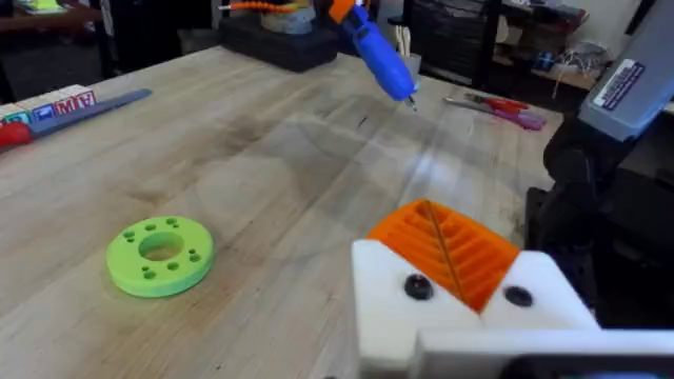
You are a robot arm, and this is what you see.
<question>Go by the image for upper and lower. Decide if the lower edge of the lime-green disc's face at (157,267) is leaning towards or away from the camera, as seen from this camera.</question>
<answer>Towards the camera</answer>
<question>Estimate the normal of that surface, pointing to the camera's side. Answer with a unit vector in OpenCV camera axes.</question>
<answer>(0.14, -0.80, -0.58)</answer>
